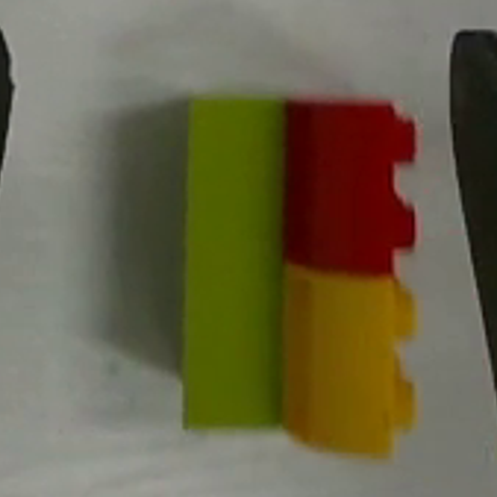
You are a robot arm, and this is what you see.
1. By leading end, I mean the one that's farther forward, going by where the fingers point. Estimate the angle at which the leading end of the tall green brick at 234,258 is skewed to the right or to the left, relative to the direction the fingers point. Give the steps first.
Ends: upper 239,100; lower 230,428
Axis, lower to upper (right, down, forward): [0.02, -1.00, -0.08]
Fingers: [0.01, -0.92, 0.40]
Result: right by 2 deg
